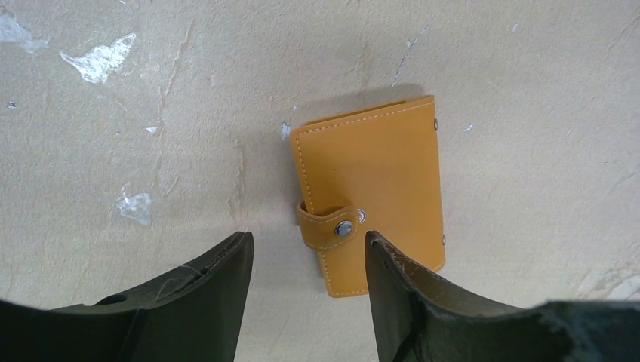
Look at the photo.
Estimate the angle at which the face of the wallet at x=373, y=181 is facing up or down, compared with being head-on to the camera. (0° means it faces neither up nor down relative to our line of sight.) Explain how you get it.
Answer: Normal (right, down, forward): [0.23, 0.29, -0.93]
Result: 19° down
